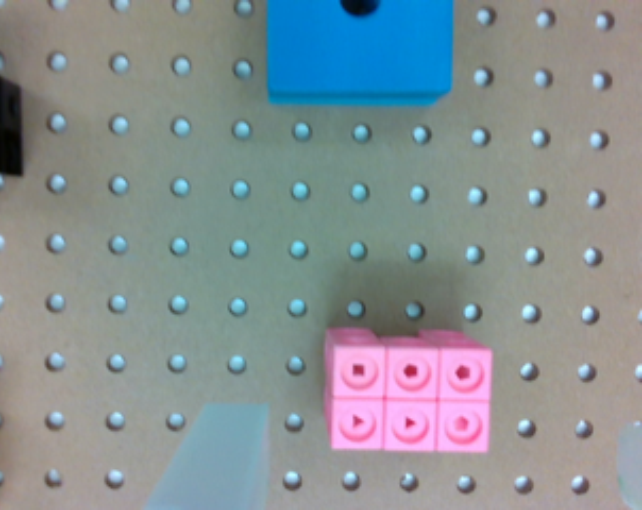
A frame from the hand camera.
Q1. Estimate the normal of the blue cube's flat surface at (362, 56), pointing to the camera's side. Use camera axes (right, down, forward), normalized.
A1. (0.06, 0.06, -1.00)

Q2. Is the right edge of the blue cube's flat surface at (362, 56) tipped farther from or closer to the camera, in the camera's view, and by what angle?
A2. Farther from the camera by 7°

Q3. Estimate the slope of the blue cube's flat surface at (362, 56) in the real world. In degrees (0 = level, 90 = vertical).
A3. 1°

